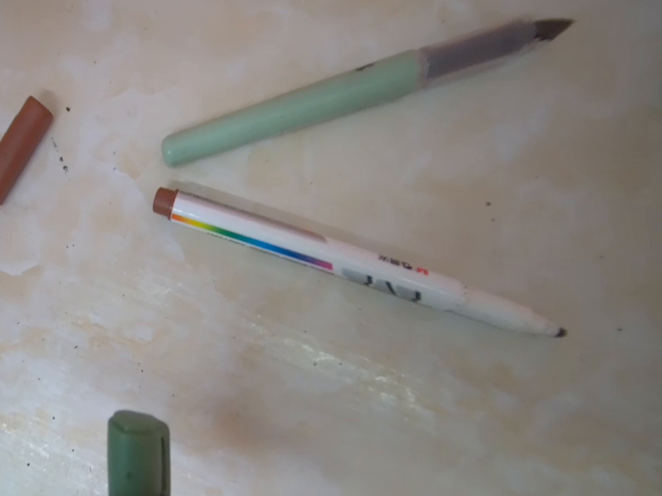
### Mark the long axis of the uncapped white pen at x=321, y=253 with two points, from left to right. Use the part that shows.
x=155, y=197 and x=564, y=335

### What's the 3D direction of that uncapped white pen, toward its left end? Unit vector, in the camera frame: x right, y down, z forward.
(-0.91, -0.35, -0.24)

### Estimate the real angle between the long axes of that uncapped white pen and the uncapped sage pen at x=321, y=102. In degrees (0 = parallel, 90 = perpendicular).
32°.

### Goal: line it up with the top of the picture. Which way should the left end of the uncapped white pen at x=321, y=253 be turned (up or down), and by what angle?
Turn it down by 19°.

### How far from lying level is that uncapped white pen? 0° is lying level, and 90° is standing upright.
2°.

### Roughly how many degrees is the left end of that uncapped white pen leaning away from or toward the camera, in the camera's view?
Toward the camera by 16°.

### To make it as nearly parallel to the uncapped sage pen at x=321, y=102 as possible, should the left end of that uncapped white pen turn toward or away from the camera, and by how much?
Turn it toward the camera by 1°.

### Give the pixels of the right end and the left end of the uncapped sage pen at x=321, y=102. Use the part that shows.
x=572, y=21 and x=161, y=153

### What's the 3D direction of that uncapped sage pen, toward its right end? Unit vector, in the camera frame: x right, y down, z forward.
(0.94, -0.20, 0.27)

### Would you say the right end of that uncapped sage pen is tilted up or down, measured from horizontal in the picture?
Up.

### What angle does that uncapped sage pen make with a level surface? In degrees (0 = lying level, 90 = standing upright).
1°.

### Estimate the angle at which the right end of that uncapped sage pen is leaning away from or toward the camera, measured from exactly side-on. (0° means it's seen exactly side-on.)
Away from the camera by 19°.

